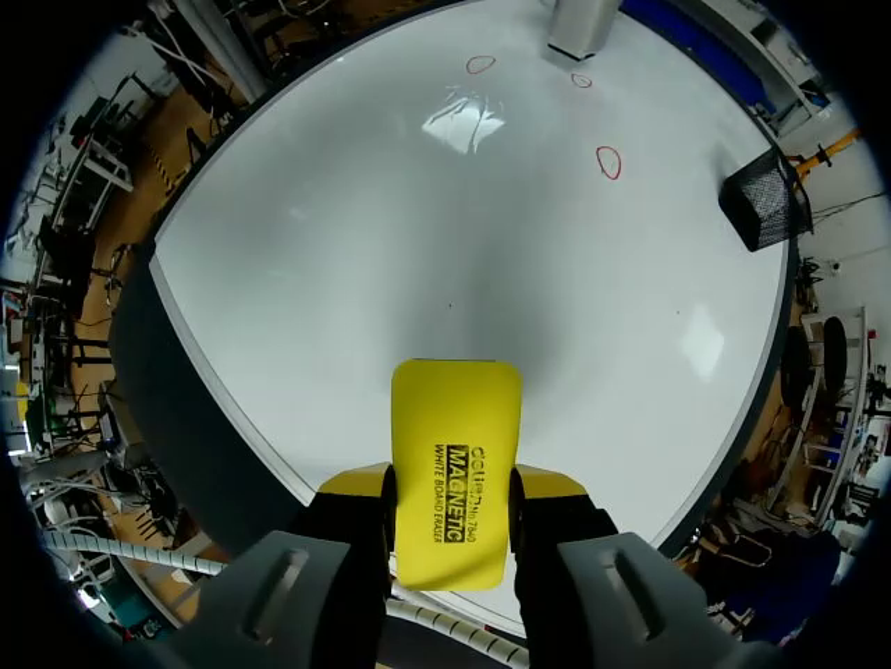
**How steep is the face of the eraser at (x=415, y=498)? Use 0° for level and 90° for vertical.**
4°

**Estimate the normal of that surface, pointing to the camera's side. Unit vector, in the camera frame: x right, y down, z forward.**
[0.03, -0.10, -0.99]

